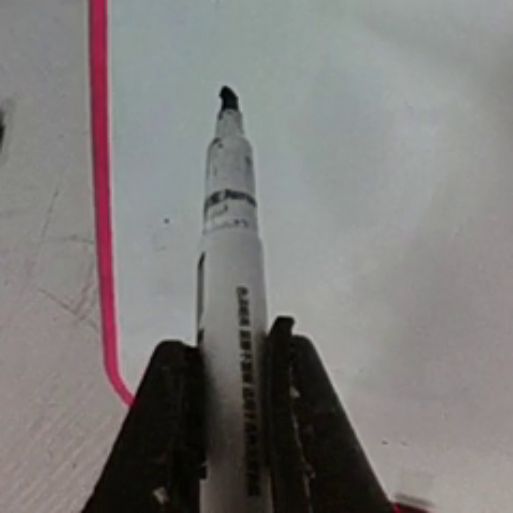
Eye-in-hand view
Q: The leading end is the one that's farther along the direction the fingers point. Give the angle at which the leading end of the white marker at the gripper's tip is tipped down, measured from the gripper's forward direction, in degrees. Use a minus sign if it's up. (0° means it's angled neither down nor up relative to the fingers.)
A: -2
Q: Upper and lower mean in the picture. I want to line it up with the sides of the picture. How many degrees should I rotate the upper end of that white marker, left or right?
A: Turn it right by 1°
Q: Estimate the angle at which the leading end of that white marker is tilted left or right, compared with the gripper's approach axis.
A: Left by 1°
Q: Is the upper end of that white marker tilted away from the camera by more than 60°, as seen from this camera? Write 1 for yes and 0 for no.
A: 0
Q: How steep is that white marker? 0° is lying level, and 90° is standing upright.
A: 23°
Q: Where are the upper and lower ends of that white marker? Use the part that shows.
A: (x=227, y=89) and (x=237, y=512)
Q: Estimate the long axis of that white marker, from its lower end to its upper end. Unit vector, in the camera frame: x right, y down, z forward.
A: (-0.04, -0.75, 0.66)
